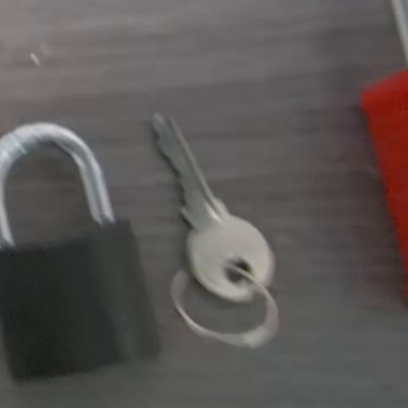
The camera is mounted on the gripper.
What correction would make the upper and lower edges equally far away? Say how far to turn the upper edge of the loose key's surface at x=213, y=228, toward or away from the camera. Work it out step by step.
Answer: Normal (right, down, forward): x=0.37, y=-0.12, z=-0.92
Result: Turn it 5 deg toward the camera
